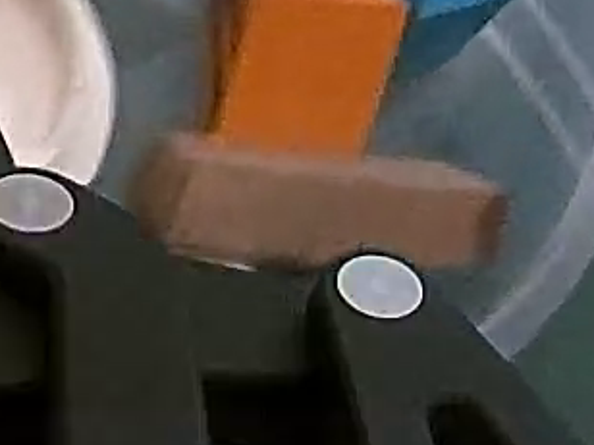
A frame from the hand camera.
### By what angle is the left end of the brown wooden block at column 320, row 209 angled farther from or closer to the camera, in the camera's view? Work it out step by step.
Ends: left column 134, row 189; right column 505, row 220
Axis, right to left (right, down, forward): x=-0.91, y=-0.13, z=-0.39
Result: Closer to the camera by 25 degrees.

